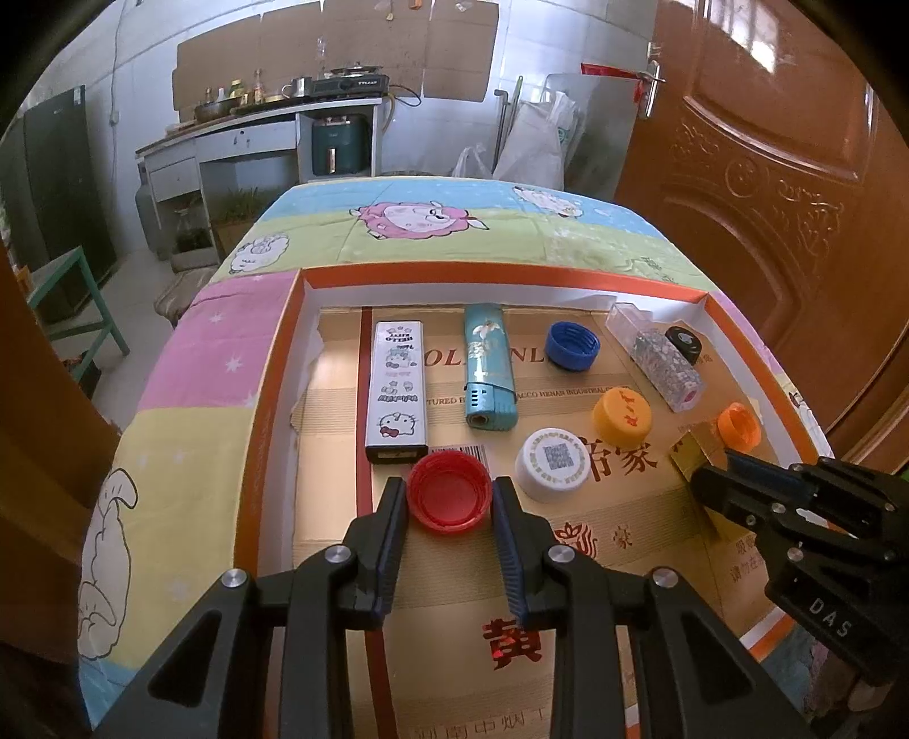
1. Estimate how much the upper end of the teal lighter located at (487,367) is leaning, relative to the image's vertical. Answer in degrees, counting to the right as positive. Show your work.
Ends: upper (483,303); lower (491,431)
Result: -4
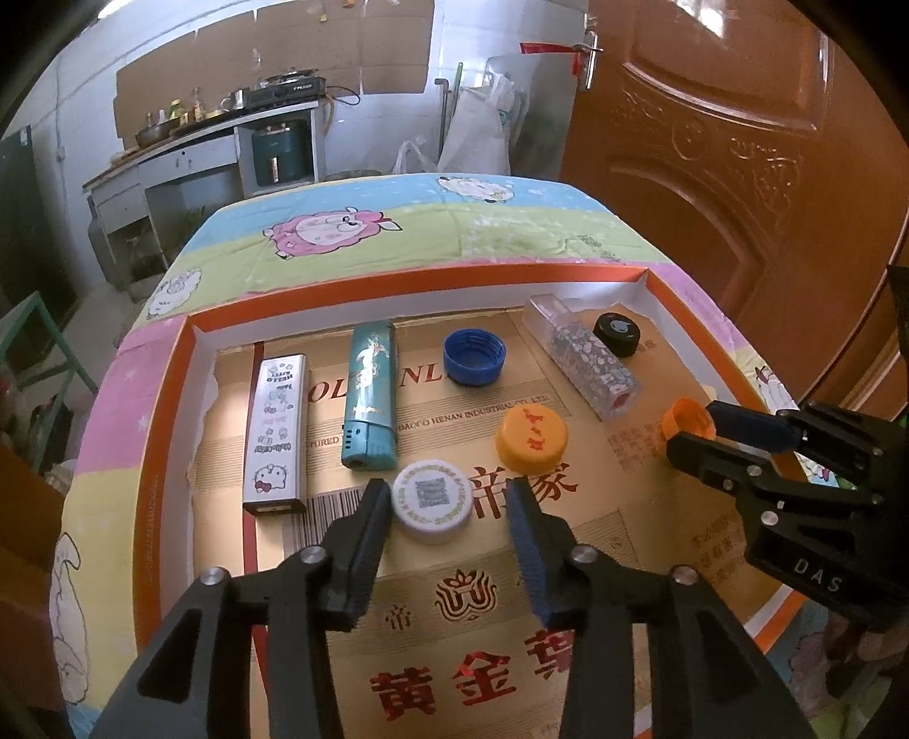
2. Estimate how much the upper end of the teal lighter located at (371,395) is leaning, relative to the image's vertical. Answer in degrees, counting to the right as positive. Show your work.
Ends: upper (375,320); lower (370,470)
Result: 2
